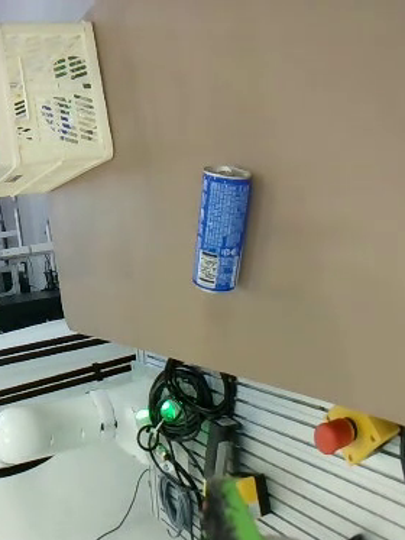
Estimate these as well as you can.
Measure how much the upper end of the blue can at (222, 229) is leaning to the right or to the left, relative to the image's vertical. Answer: to the right by 7°
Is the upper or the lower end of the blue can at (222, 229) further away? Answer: the lower end
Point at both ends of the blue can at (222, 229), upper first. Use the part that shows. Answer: (229, 166) and (214, 292)
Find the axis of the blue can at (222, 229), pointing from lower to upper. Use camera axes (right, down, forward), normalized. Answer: (0.12, -0.92, -0.38)
